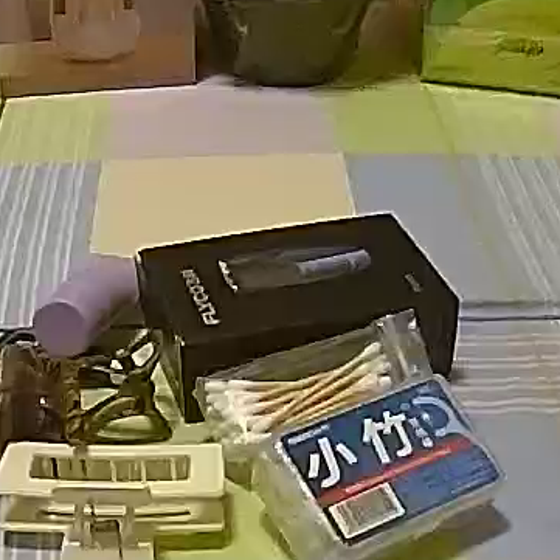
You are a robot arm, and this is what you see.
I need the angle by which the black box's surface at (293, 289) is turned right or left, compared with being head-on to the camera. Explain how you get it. Normal (right, down, forward): [0.03, -0.83, -0.56]
Result: Right by 4°
